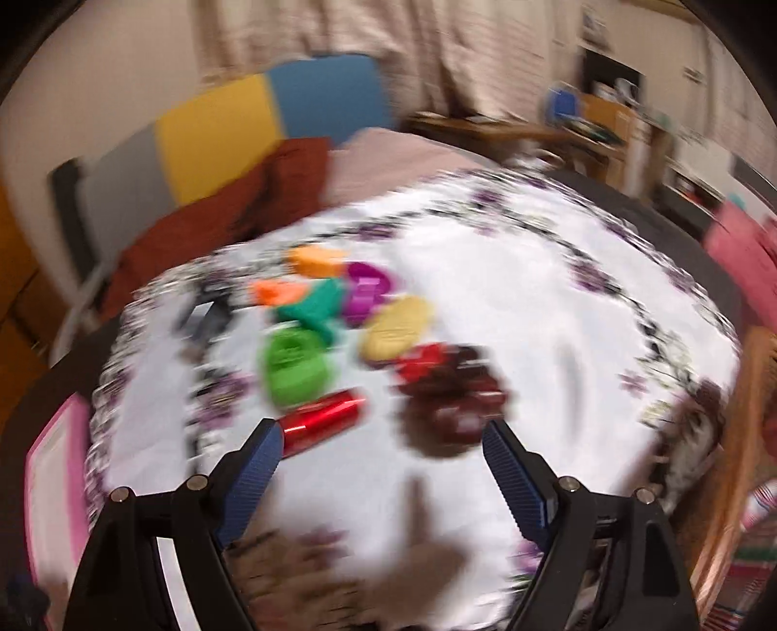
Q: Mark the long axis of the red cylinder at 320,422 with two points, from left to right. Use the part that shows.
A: 276,447 and 363,395
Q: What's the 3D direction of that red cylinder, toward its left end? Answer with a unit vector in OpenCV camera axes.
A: (-0.80, 0.43, -0.41)
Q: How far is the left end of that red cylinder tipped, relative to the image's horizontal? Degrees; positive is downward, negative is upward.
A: 31
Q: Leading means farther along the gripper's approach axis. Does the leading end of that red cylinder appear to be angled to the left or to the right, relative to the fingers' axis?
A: right
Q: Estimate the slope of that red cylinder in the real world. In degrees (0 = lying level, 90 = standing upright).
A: 3 degrees
